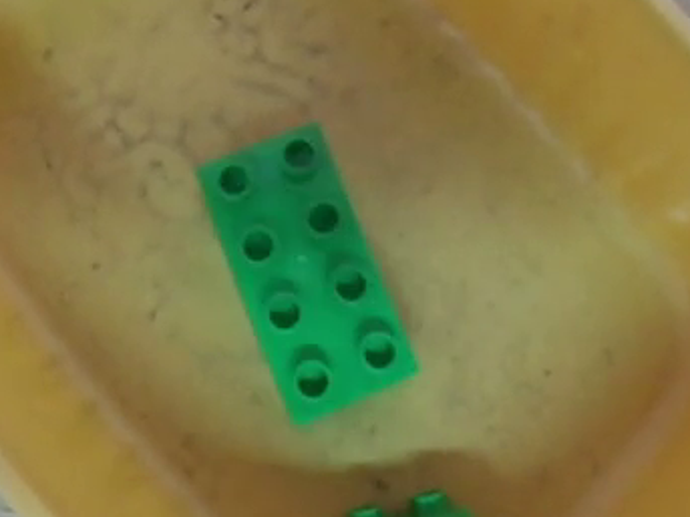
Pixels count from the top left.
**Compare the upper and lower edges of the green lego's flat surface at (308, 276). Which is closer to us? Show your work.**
Normal (right, down, forward): [0.01, -0.21, -0.98]
Result: lower

